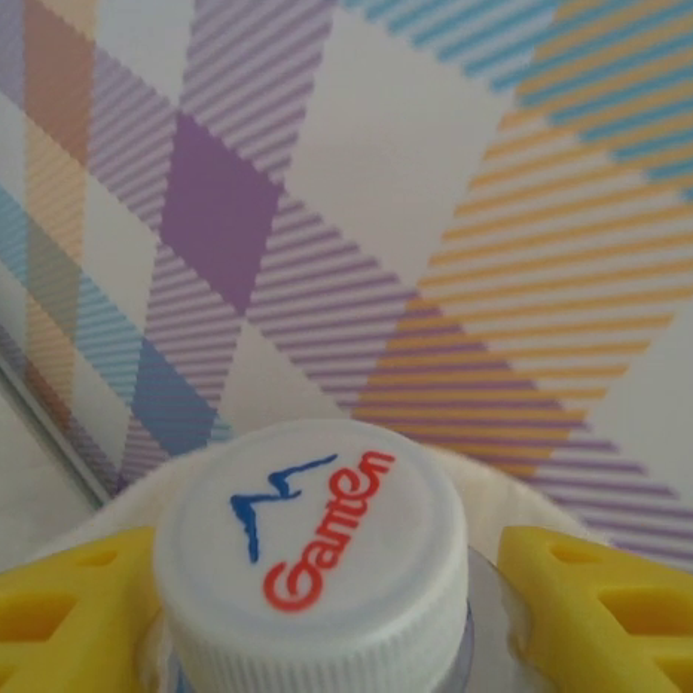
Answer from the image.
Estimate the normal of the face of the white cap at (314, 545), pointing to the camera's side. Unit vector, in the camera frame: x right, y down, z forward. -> [-0.05, -0.80, -0.59]
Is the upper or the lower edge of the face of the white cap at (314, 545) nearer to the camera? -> The lower edge
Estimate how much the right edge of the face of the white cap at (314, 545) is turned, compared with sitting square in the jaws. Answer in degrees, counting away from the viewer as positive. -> -3
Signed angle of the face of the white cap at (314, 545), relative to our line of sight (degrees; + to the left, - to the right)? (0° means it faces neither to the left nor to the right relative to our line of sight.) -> 6
